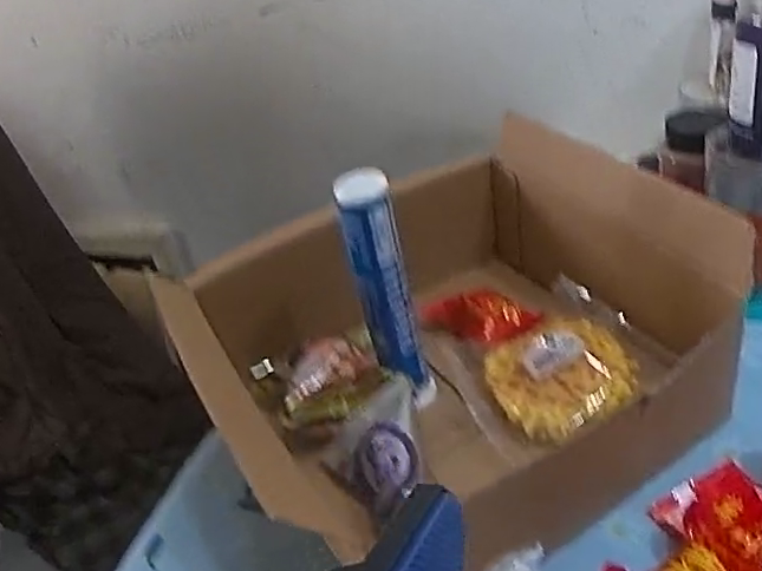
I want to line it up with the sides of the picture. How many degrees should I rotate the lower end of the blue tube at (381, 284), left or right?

turn it 14 degrees left

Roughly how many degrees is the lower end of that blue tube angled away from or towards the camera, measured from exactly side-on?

34 degrees away

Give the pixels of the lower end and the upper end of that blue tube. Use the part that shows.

(413, 397) and (354, 169)

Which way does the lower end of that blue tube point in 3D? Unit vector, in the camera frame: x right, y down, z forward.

x=0.22, y=0.81, z=0.54

